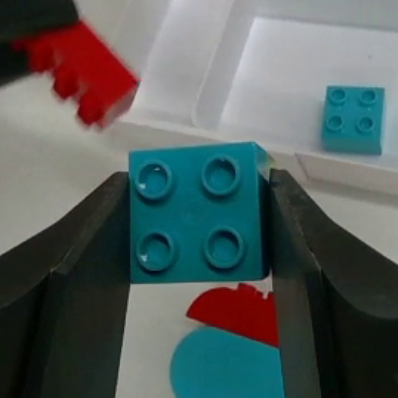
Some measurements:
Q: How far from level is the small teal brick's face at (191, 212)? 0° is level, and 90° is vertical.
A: 19 degrees
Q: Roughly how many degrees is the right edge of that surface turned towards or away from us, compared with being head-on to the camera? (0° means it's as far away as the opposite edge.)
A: 12 degrees towards us
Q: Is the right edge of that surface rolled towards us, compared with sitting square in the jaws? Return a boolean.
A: True
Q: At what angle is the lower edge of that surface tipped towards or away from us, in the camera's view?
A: 0 degrees
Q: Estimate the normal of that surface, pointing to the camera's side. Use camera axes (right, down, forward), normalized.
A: [-0.20, -0.03, -0.98]
